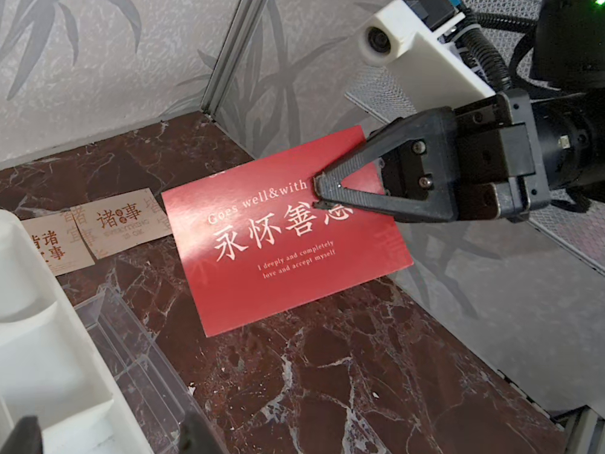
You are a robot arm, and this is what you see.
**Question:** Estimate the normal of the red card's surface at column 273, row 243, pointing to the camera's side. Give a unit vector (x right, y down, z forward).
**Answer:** (0.40, -0.05, -0.92)

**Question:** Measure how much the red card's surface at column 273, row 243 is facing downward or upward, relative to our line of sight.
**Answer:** 1° upward

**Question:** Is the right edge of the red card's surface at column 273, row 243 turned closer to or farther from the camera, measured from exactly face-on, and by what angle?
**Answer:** 20° farther from the camera

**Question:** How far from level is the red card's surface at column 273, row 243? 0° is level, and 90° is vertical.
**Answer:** 41°

